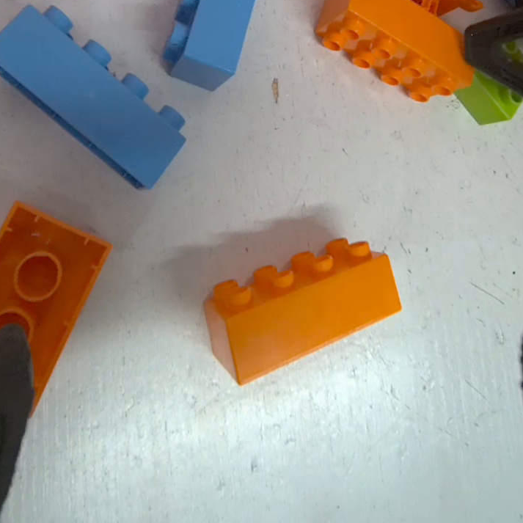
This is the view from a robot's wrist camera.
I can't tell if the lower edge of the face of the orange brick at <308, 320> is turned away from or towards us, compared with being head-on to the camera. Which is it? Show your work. Normal (right, down, forward): [0.33, 0.11, -0.94]
Result: Away from us
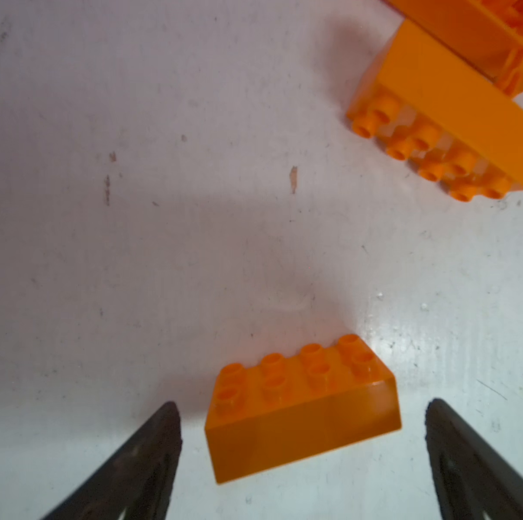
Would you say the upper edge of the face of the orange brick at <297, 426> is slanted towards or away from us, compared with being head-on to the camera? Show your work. Normal (right, down, forward): [0.03, 0.09, -1.00]
Result: Towards us
